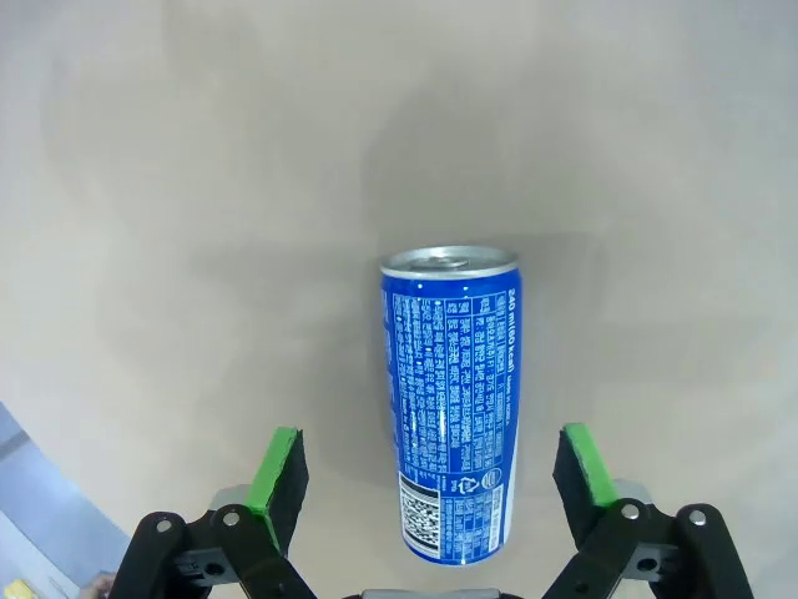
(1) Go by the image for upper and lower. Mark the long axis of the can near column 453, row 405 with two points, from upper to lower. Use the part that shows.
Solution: column 450, row 246 and column 451, row 565
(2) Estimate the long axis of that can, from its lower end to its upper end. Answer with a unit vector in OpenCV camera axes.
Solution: (-0.05, -0.97, -0.23)
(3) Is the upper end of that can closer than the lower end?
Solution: Yes.
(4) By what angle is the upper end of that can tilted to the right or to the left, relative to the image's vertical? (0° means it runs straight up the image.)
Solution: 0 degrees.
